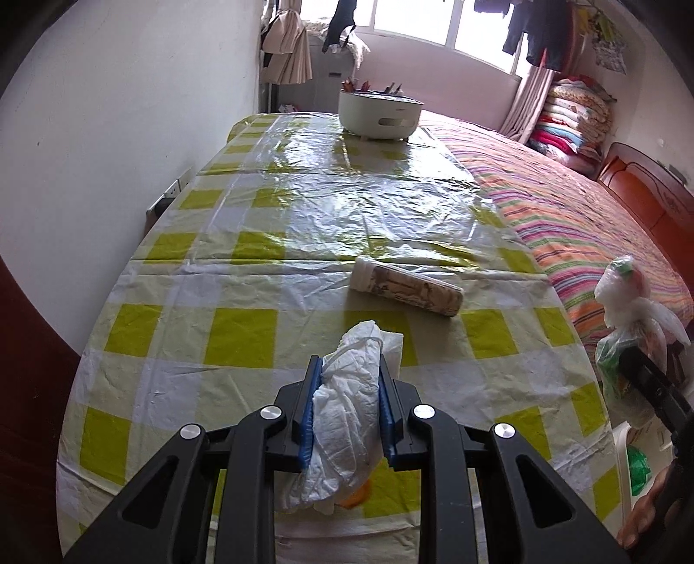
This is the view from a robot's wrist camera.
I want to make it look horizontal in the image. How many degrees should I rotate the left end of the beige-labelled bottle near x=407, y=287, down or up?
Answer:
turn it down by 18°
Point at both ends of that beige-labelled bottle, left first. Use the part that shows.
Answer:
x=352, y=270 and x=461, y=305
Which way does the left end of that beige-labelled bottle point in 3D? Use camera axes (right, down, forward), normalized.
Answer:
x=-0.95, y=-0.30, z=0.10
